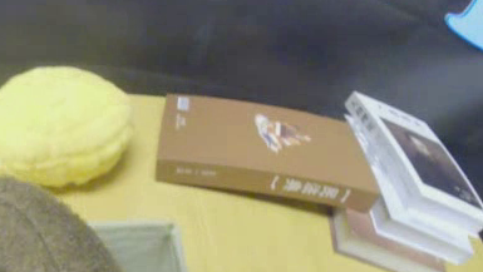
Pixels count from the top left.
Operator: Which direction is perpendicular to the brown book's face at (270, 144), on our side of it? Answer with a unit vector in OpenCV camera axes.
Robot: x=0.21, y=-0.80, z=-0.56
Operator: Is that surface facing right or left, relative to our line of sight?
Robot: Right.
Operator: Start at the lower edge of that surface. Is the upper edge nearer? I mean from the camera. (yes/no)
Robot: No.
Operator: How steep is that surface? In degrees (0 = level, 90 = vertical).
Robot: 8 deg.
